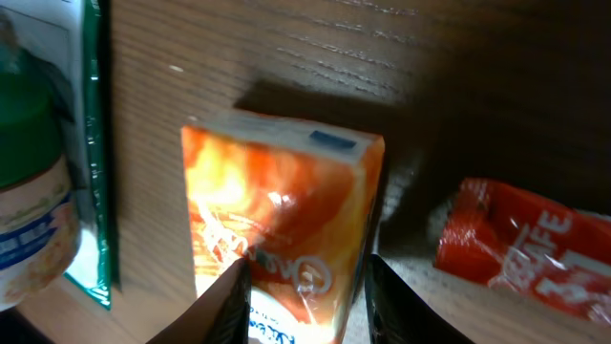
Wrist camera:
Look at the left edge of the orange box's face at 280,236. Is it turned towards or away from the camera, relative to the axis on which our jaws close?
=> Away from the camera.
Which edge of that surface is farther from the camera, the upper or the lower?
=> The lower edge.
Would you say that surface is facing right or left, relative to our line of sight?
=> Left.
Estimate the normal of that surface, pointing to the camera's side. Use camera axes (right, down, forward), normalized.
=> x=-0.36, y=0.35, z=-0.86
